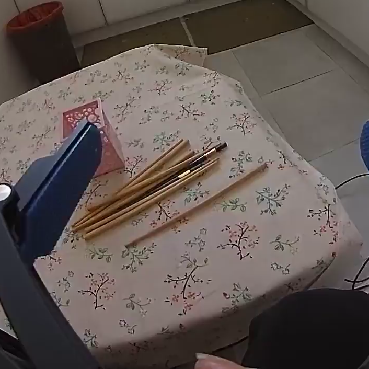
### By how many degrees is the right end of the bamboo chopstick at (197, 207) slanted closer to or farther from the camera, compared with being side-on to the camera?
4 deg farther from the camera

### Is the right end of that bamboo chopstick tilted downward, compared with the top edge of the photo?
nope

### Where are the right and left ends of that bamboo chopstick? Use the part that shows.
(266, 163) and (126, 246)

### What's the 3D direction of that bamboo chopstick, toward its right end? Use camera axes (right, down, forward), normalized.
(0.85, -0.51, 0.07)

